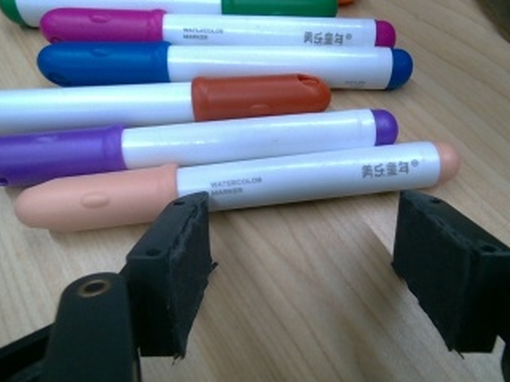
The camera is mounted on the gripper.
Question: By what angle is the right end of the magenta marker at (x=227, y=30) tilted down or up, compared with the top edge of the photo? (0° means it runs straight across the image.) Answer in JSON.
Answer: {"direction": "down", "degrees": 1}

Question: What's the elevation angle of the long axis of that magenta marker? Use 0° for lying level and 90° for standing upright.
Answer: 1°

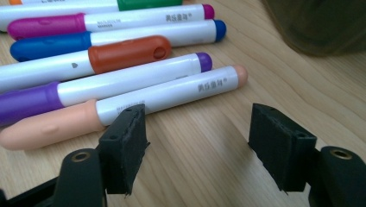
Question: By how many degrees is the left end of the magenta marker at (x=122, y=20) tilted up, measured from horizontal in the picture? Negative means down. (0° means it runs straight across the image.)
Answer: -6

